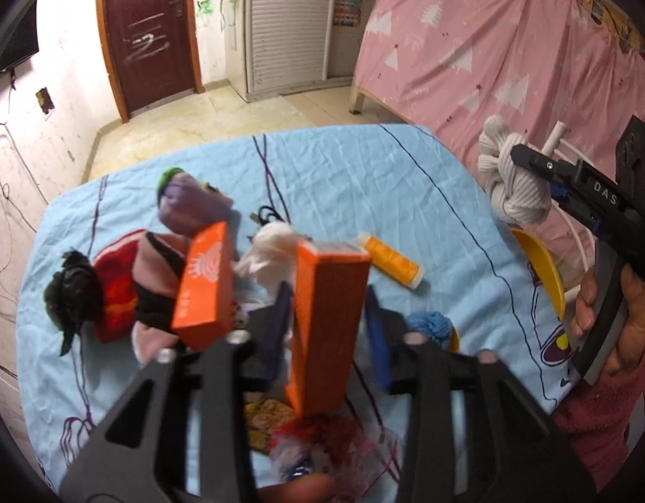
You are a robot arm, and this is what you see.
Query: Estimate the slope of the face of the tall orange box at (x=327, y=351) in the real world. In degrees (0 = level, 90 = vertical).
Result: 46 deg
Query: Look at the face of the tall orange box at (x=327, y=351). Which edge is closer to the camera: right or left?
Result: left
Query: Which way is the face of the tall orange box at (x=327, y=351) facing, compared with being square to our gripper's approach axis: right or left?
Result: right
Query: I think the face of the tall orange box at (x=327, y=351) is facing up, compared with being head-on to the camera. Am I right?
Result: no
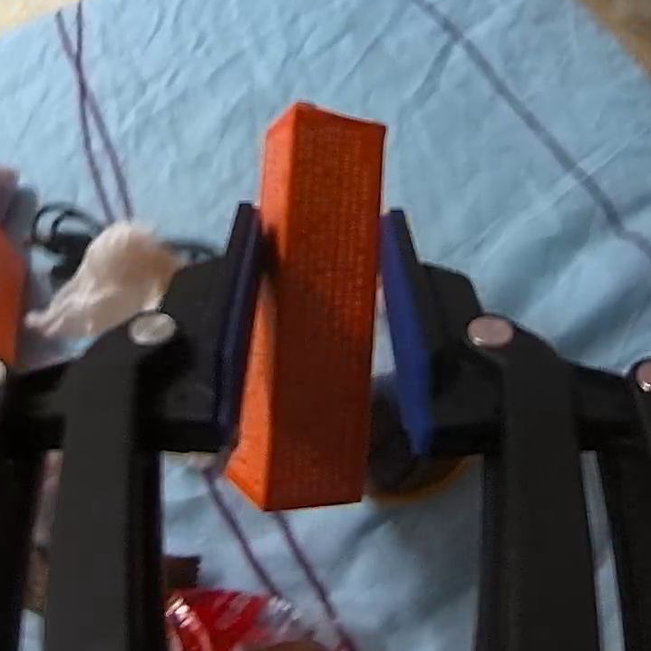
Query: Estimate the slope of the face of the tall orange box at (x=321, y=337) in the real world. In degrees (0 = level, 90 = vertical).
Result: 30 deg
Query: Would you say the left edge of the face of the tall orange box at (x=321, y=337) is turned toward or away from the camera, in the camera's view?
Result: toward
